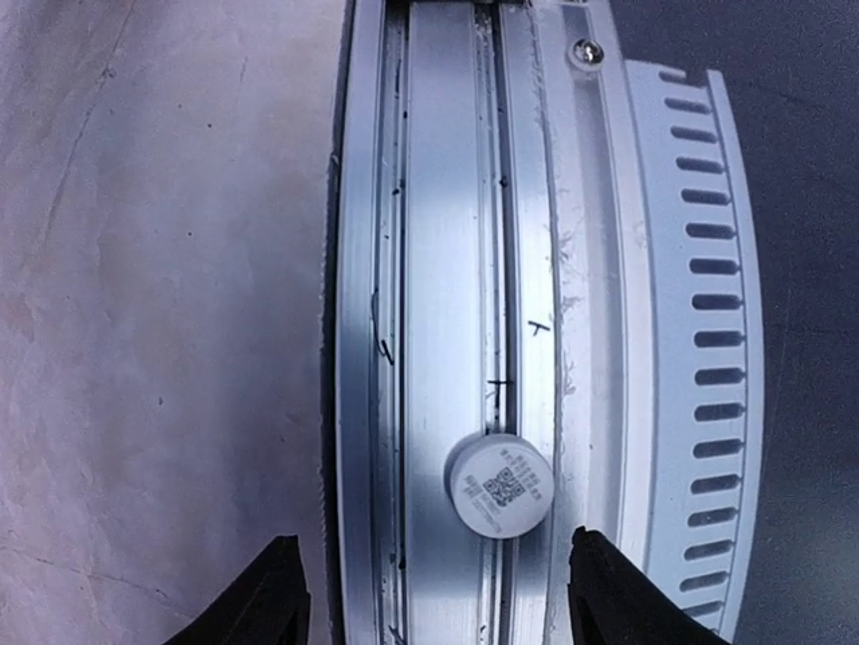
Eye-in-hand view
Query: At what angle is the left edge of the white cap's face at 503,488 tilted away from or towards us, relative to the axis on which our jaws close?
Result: towards by 1 degree
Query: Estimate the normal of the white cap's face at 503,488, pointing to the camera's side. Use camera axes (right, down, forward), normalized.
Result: x=0.01, y=-0.11, z=-0.99
